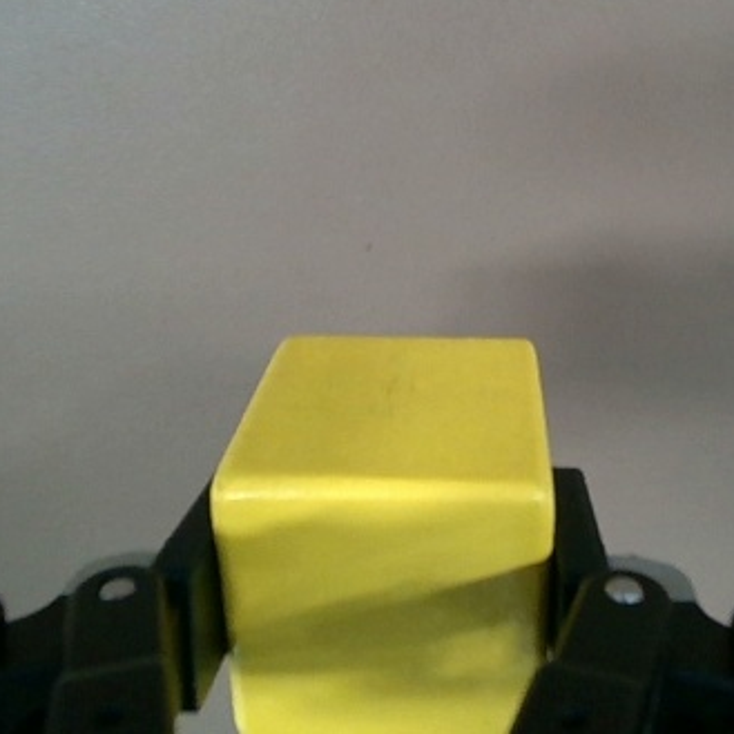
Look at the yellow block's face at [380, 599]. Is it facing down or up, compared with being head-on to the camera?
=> down
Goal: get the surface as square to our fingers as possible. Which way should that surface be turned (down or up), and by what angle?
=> turn it up by 7°
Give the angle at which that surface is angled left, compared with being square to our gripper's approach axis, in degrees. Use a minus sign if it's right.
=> 3
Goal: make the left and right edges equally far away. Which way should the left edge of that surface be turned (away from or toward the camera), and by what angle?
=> turn it toward the camera by 8°
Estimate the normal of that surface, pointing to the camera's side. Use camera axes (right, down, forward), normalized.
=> x=-0.14, y=0.41, z=-0.90
